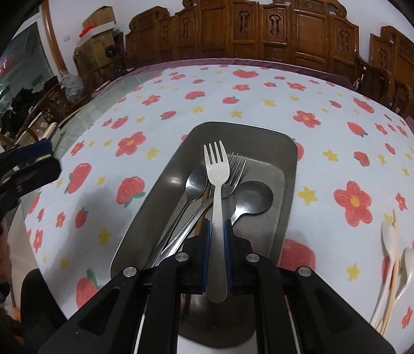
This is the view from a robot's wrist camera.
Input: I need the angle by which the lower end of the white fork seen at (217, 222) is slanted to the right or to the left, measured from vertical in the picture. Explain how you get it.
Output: Ends: lower (217, 302); upper (217, 140)
Result: 0°.
